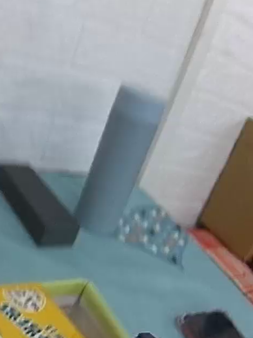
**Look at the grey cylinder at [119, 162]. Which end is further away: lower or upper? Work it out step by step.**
Ends: upper [144, 92]; lower [92, 232]
Axis, lower to upper (right, down, forward): [0.34, -0.88, -0.32]
Result: Lower.

